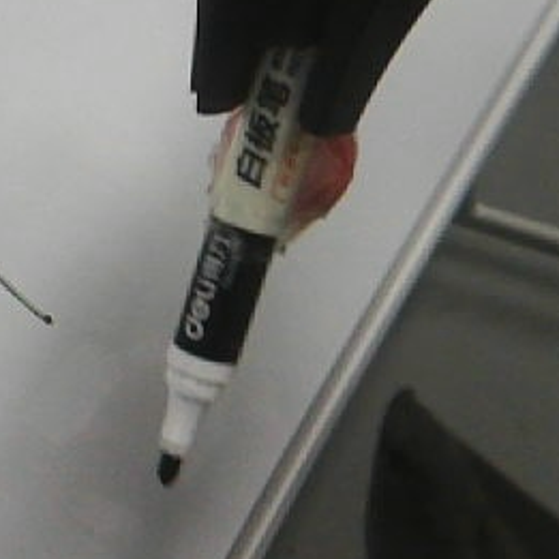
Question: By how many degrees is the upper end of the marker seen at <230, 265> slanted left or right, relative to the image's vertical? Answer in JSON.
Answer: {"direction": "right", "degrees": 17}

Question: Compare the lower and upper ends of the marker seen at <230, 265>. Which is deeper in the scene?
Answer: Lower

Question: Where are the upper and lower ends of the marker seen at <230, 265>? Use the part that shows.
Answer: <297, 47> and <163, 482>

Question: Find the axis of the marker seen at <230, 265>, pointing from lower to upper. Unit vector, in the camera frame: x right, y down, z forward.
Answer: (0.29, -0.91, -0.30)

